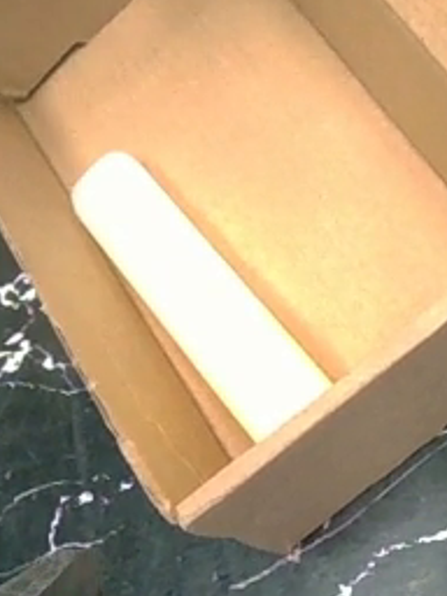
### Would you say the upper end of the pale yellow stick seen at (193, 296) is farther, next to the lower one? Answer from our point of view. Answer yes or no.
Yes

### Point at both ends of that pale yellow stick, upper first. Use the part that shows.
(86, 169) and (294, 415)

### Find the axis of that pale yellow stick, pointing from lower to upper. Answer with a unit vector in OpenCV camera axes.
(-0.53, -0.61, 0.59)

